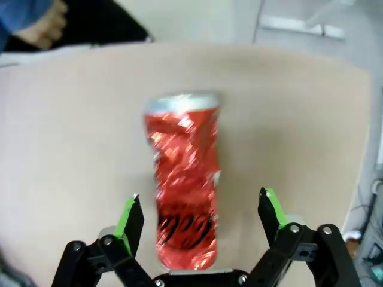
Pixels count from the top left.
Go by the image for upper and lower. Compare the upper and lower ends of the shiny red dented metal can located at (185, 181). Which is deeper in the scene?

The lower end.

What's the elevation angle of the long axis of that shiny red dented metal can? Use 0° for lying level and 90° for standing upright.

1°.

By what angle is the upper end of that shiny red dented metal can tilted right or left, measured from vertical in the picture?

4° left.

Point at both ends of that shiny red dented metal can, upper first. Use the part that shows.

(180, 92) and (191, 270)

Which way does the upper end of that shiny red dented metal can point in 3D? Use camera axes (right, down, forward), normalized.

x=-0.05, y=-0.98, z=-0.20

